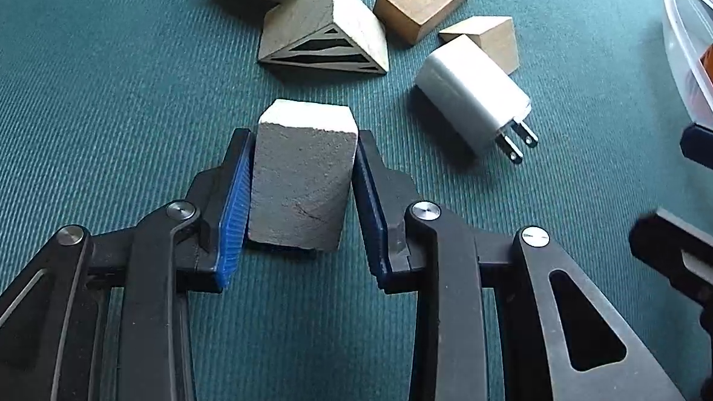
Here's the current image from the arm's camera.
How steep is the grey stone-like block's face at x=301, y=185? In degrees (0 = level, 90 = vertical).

44 degrees.

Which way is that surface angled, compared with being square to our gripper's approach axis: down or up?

Up.

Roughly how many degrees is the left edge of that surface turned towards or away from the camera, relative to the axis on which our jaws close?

5 degrees away.

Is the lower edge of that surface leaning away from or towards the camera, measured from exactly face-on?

Away.

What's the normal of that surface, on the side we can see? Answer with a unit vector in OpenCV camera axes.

x=0.08, y=0.46, z=-0.88

